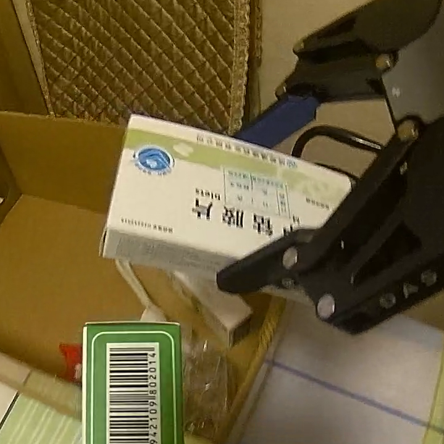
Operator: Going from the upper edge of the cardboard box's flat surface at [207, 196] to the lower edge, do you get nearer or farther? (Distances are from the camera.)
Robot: Nearer.
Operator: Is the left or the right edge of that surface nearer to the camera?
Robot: The left edge.
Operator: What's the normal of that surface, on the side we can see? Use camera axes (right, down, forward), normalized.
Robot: [0.32, -0.54, -0.78]
